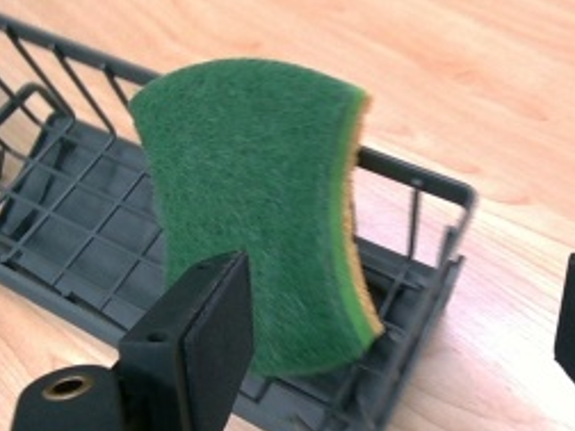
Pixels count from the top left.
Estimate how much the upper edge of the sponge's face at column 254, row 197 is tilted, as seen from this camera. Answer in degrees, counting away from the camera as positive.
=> -5
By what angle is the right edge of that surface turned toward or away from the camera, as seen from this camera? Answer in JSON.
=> {"direction": "toward", "degrees": 29}
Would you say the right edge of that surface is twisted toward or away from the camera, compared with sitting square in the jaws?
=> toward
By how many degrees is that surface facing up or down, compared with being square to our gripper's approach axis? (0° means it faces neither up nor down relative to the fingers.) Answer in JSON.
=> {"direction": "up", "degrees": 6}
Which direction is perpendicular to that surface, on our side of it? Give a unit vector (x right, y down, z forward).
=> (-0.43, 0.10, -0.90)
